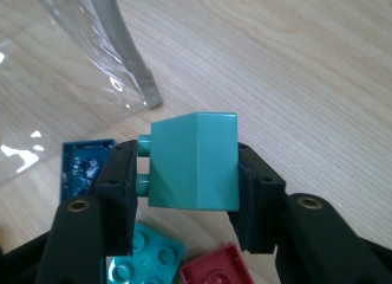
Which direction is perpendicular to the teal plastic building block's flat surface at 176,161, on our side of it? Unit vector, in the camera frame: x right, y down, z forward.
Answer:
[-0.52, -0.13, -0.85]
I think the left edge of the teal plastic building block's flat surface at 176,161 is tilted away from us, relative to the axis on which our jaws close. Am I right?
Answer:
yep
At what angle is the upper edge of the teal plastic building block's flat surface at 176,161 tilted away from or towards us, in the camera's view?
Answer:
5° away
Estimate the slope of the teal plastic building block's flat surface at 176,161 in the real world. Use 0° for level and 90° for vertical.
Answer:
35°
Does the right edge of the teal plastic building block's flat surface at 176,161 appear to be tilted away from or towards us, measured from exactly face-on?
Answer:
towards
